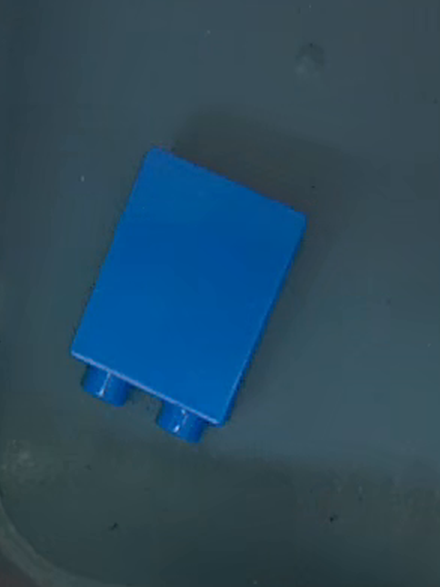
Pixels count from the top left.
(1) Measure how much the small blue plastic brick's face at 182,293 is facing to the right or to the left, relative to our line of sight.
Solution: 5 degrees to the left.
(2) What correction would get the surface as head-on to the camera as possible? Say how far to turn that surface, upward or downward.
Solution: Turn it 6 degrees downward.
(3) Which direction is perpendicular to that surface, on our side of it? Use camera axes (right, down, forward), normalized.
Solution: (-0.05, -0.11, -0.99)
